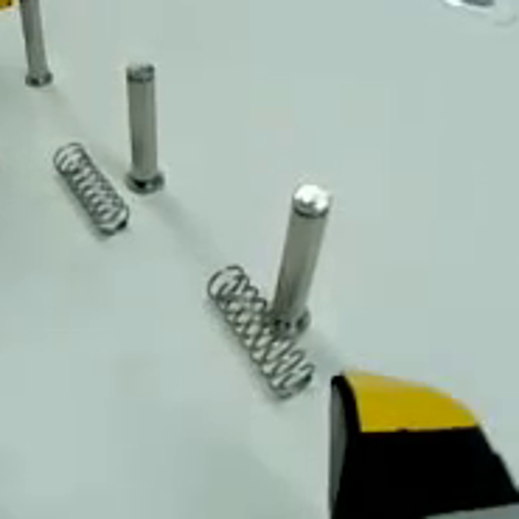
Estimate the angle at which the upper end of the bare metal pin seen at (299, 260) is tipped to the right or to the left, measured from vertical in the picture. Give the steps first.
Ends: upper (314, 185); lower (282, 335)
Result: 12 degrees to the right
